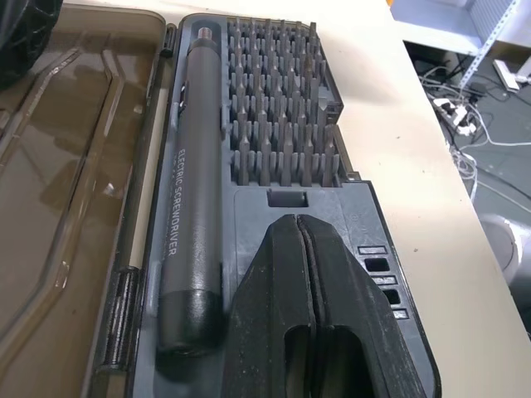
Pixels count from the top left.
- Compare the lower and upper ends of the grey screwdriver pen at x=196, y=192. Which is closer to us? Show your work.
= Ends: lower x=186, y=354; upper x=207, y=28
Axis, upper to lower (right, down, forward): x=0.07, y=0.81, z=-0.58
Result: Lower.
